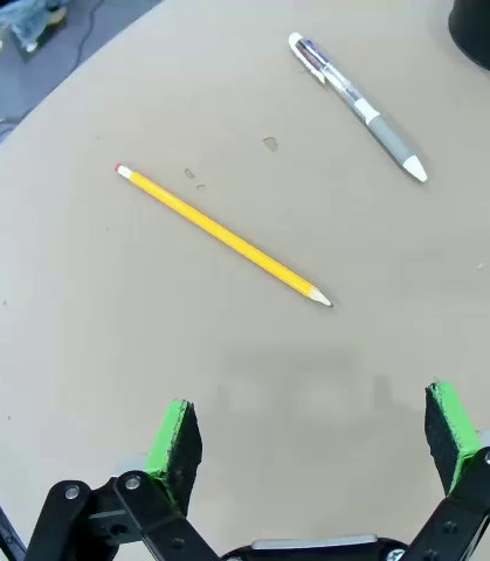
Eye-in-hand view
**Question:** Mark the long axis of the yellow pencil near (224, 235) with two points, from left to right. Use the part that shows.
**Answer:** (116, 165) and (331, 305)

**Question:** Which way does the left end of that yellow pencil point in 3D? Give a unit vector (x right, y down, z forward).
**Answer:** [-0.79, -0.53, 0.30]

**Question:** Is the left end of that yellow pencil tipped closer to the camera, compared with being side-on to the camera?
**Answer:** No.

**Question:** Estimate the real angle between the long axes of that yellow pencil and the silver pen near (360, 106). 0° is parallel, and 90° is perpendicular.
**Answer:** 21 degrees.

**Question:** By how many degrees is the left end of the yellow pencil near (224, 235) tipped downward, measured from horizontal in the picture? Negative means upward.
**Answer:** -33

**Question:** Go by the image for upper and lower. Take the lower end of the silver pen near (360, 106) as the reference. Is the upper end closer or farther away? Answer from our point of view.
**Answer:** Farther away.

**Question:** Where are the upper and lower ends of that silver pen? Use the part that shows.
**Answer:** (290, 35) and (425, 181)

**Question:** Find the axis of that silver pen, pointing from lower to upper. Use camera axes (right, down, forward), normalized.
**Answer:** [-0.54, -0.80, 0.25]

